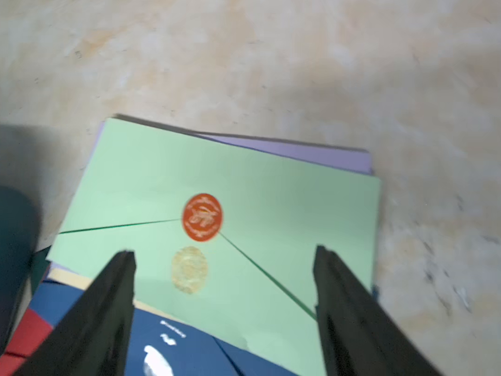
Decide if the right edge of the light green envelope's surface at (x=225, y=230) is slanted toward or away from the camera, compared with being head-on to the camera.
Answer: Toward the camera.
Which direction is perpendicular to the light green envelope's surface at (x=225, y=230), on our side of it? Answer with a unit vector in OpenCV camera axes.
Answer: [-0.16, -0.19, -0.97]
